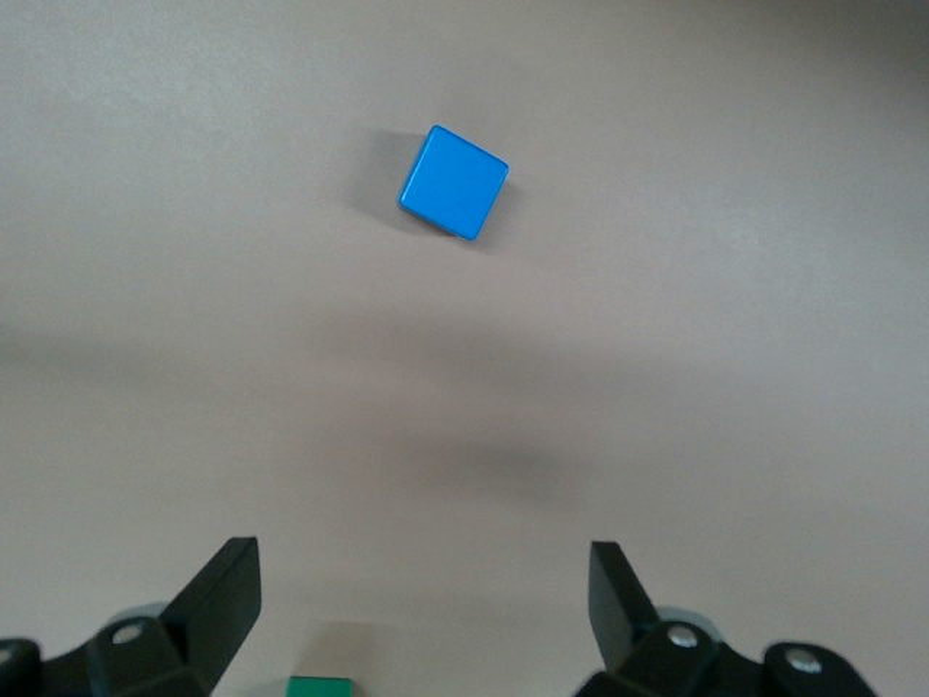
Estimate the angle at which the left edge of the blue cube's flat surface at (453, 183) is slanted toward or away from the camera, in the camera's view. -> toward the camera by 8°
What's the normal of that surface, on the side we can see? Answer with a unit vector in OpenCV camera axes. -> x=0.16, y=0.22, z=-0.96
